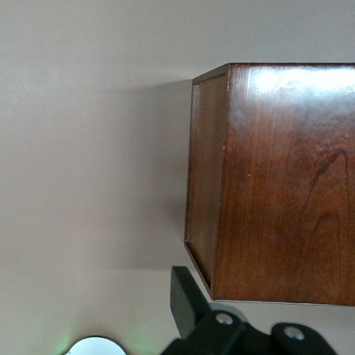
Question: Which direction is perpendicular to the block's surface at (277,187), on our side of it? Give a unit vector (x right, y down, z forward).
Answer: x=0.18, y=0.20, z=-0.96

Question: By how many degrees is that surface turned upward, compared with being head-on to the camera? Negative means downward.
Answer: -14

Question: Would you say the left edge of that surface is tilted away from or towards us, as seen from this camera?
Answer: towards

